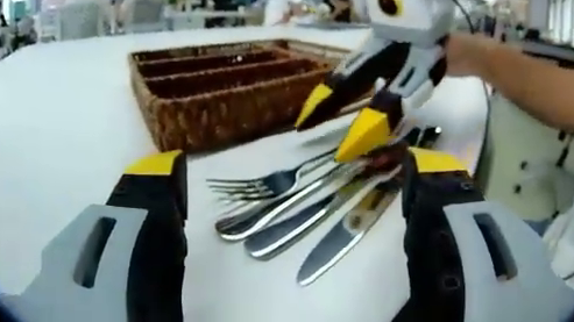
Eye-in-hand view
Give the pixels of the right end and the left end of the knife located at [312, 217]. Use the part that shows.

[370, 173] and [248, 253]

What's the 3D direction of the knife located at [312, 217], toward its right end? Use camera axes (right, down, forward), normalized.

x=0.76, y=-0.36, z=0.54

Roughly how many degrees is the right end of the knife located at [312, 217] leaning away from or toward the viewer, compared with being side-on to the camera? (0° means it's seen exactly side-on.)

33 degrees away from the viewer

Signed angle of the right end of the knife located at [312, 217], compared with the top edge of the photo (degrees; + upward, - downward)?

33

